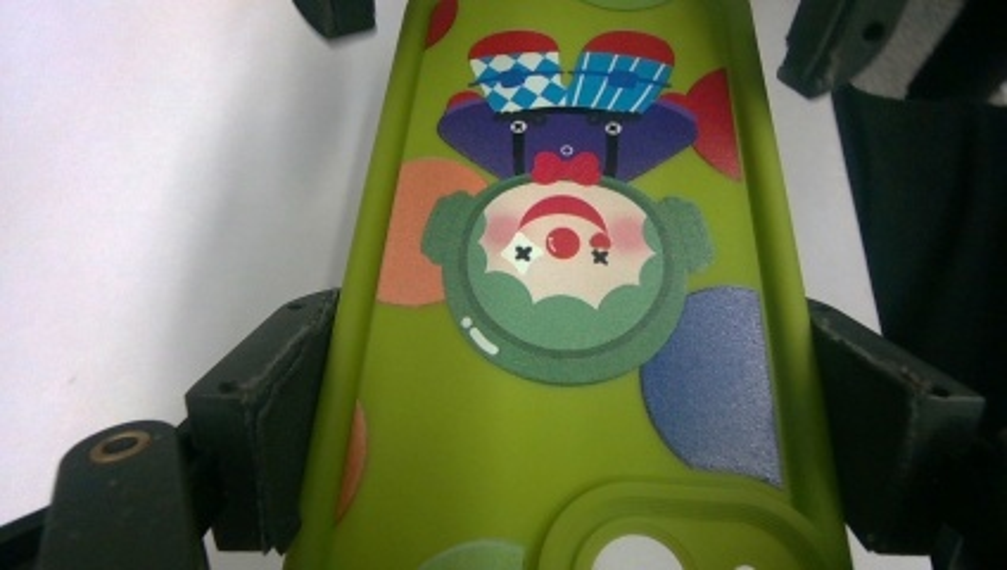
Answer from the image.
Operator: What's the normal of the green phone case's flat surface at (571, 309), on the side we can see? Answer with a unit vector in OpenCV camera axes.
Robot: [-0.07, -0.38, -0.92]
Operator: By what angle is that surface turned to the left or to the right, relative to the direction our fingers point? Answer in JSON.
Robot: {"direction": "left", "degrees": 5}
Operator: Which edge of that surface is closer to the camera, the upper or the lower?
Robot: the lower edge
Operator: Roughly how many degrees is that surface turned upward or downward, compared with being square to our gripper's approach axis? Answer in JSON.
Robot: {"direction": "up", "degrees": 40}
